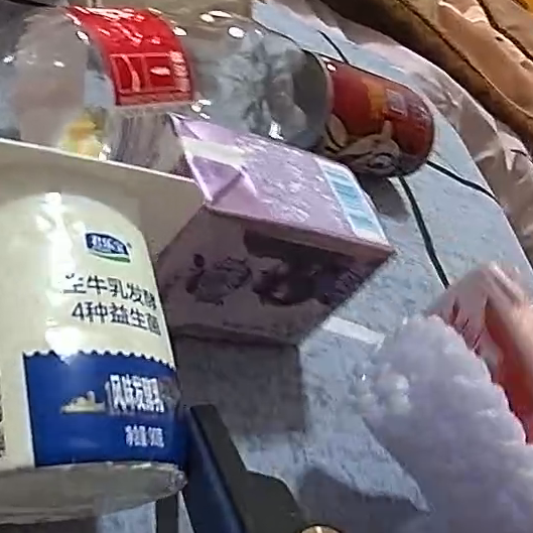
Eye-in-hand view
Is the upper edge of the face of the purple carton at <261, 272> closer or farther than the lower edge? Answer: Closer
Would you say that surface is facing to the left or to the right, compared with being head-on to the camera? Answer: Right
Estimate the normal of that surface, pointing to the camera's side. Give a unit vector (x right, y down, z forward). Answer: [0.31, 0.77, -0.56]
